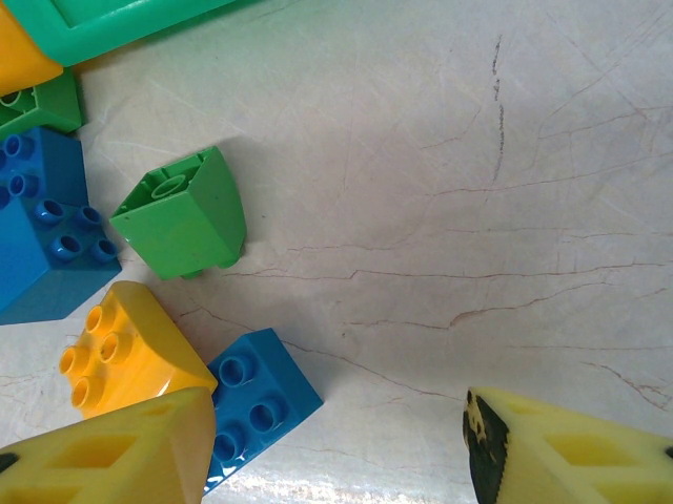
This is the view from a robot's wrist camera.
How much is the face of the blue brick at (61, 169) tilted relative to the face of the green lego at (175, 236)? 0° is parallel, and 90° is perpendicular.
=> 89°
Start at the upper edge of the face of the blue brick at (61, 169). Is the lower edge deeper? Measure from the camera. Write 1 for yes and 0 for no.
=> 0
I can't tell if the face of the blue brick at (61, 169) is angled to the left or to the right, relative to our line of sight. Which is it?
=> right
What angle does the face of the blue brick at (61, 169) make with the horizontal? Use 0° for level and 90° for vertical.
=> 90°
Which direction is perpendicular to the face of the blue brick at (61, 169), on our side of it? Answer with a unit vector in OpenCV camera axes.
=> x=0.93, y=-0.25, z=-0.27
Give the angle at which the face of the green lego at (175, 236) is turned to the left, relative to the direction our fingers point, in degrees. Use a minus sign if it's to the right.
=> 3
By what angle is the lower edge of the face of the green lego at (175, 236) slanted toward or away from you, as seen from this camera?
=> 39° away
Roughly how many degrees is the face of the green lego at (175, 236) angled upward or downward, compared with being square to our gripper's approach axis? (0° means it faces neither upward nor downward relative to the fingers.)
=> 13° down
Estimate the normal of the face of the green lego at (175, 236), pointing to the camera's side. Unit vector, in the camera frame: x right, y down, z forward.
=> x=-0.04, y=0.62, z=-0.78
